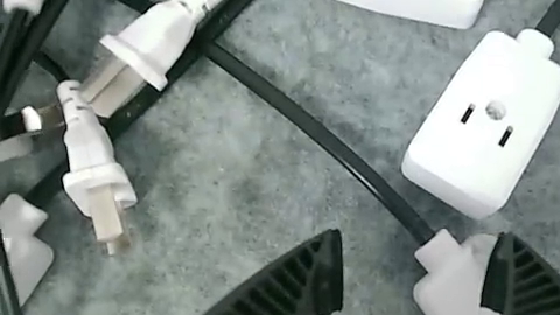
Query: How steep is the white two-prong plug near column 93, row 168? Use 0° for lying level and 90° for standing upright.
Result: 15°
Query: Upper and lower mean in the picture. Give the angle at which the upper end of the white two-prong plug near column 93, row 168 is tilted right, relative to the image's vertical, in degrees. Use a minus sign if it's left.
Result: -16
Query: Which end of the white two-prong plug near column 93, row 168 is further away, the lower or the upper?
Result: the upper end
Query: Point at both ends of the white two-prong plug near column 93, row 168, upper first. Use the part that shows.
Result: column 69, row 81 and column 117, row 251
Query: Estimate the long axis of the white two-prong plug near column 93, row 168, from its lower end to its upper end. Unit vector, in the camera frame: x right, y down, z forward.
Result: (-0.36, -0.81, 0.47)
